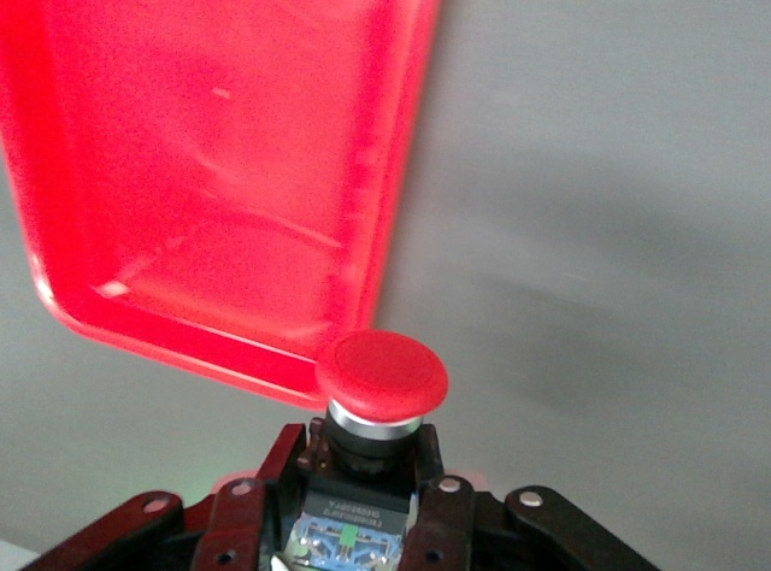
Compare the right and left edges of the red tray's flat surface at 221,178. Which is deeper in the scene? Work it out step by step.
Normal (right, down, forward): [-0.23, 0.46, -0.86]
Result: The left edge
